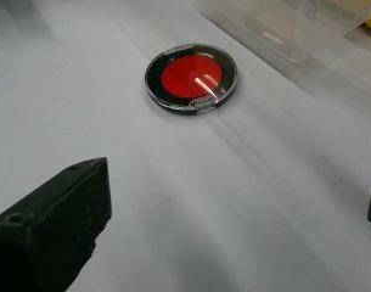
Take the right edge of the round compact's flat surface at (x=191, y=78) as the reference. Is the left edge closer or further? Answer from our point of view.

Further

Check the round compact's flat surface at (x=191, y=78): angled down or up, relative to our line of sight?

Up

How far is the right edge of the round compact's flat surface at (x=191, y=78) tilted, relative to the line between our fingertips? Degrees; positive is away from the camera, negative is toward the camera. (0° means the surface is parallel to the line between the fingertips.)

-3

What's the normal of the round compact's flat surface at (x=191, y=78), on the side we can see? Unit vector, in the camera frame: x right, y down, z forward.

(-0.13, -0.52, -0.84)

